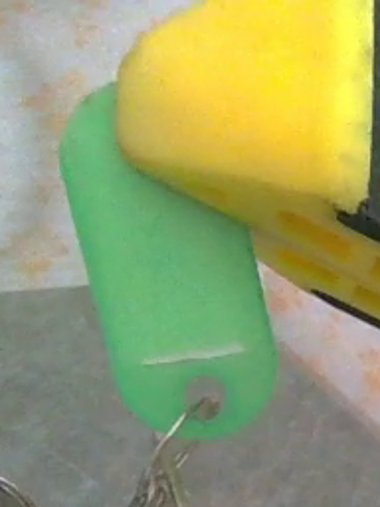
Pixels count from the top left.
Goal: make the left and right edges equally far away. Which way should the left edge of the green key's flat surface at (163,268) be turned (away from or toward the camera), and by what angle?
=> Turn it 16° toward the camera
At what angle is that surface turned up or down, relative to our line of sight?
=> 10° up
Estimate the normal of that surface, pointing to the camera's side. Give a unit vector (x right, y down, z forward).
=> (-0.24, -0.19, -0.95)
